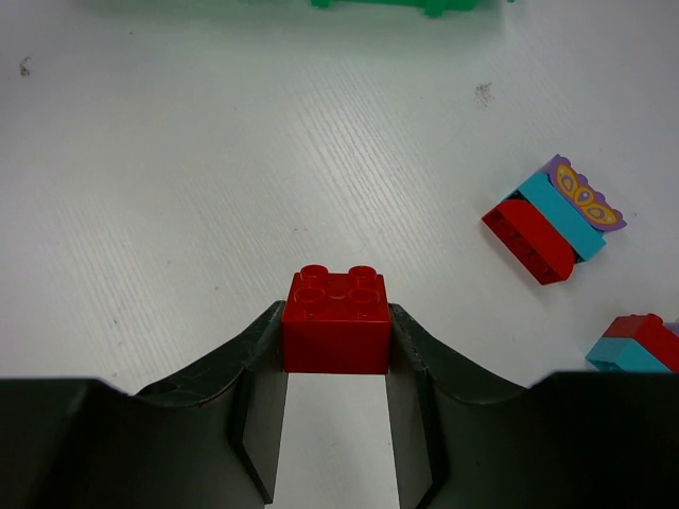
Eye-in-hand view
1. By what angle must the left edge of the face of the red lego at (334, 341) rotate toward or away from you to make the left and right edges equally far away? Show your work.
Normal (right, down, forward): x=-0.04, y=0.37, z=-0.93
Result: turn it 4 degrees toward me
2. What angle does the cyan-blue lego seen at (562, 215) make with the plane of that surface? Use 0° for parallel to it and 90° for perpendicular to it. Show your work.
Ends: upper (528, 178); lower (597, 254)
Axis, lower to upper (right, down, forward): x=-0.62, y=-0.77, z=0.14
Other normal: x=-0.04, y=0.37, z=-0.93
Result: 23 degrees
